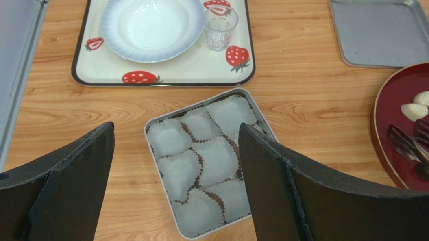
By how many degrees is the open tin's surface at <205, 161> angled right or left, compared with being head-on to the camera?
4° right
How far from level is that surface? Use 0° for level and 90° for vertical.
1°
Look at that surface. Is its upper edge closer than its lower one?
no
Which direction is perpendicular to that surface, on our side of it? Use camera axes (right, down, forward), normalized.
x=0.09, y=-0.37, z=-0.93
